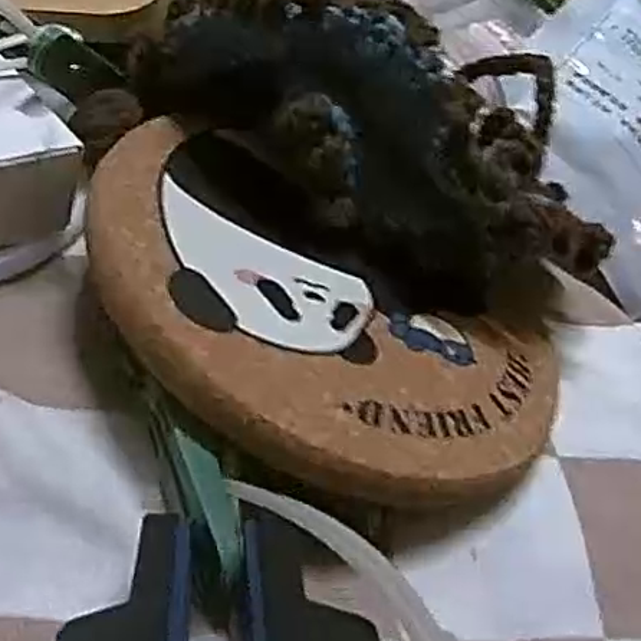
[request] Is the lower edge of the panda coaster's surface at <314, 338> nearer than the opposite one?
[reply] Yep.
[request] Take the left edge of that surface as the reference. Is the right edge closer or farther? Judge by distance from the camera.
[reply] Farther.
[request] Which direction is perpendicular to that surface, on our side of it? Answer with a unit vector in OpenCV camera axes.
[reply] [0.45, -0.65, -0.61]
